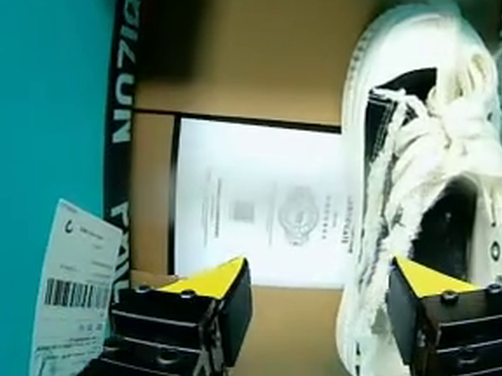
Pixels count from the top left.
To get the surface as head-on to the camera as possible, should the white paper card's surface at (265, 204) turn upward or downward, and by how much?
turn it 15 degrees upward
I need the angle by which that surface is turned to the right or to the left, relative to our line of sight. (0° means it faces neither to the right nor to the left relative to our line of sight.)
3 degrees to the left
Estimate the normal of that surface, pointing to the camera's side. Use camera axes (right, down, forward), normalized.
x=-0.09, y=0.21, z=-0.97
